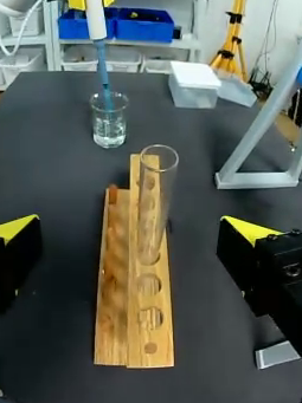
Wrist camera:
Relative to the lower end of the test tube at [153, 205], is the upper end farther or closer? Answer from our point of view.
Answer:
Closer.
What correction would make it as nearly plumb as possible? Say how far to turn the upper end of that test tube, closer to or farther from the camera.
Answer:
Turn it 2 degrees closer to the camera.
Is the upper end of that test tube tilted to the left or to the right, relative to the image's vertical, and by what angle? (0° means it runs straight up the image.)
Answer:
7 degrees to the right.
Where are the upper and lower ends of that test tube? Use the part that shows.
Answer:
[160, 145] and [145, 264]
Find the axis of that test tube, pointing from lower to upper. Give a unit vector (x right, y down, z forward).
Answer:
[0.07, -0.63, -0.77]
